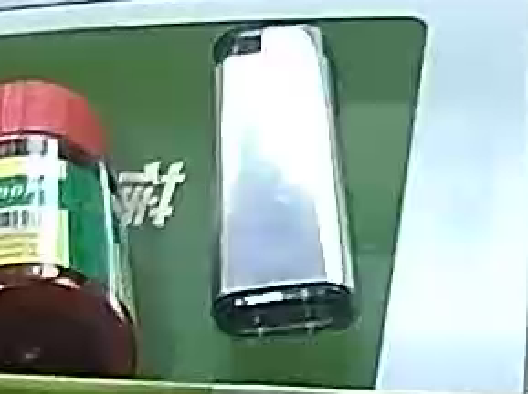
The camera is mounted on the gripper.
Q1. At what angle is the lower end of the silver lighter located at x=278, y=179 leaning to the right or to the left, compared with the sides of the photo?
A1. 4 deg right

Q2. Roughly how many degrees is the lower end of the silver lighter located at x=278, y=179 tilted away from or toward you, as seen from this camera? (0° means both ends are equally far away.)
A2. 52 deg toward

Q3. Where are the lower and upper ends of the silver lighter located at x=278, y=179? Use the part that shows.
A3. x=288, y=332 and x=268, y=25

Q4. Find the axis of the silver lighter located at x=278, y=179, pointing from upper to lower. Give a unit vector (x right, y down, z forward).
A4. (0.03, 0.65, -0.76)

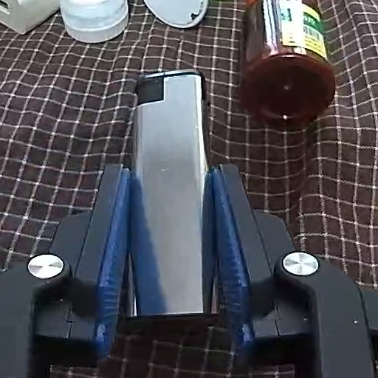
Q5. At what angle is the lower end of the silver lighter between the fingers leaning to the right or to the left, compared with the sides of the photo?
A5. 0 deg

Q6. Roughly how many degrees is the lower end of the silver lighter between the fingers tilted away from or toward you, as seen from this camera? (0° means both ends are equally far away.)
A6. 33 deg toward

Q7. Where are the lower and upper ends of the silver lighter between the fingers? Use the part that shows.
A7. x=170, y=316 and x=168, y=71

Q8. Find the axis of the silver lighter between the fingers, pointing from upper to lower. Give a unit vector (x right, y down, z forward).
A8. (0.03, 0.86, -0.52)

